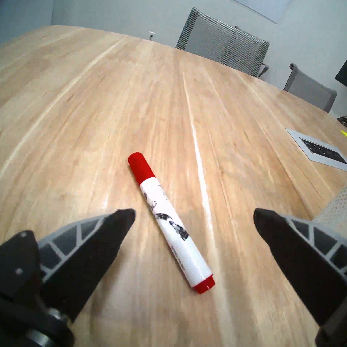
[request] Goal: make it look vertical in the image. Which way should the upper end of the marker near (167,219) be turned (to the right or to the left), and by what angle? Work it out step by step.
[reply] Ends: upper (133,153); lower (207,290)
Result: Turn it 29° to the right
